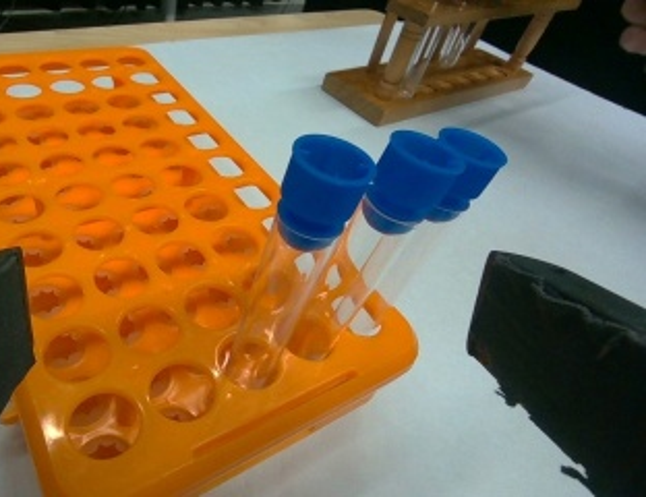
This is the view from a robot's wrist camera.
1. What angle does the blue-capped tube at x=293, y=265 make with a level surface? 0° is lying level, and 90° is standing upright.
86°
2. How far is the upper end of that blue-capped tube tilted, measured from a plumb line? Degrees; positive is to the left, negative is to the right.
0
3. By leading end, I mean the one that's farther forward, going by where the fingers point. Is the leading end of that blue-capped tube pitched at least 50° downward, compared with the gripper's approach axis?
Yes
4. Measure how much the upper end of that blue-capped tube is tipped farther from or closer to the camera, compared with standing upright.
4° closer to the camera
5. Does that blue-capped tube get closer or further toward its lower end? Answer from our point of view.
Further
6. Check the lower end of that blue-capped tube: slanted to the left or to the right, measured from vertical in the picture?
To the left
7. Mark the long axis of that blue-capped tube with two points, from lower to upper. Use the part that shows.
x=245, y=387 and x=342, y=140
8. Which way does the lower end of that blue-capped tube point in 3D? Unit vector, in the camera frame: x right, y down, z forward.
x=-0.29, y=0.66, z=0.69
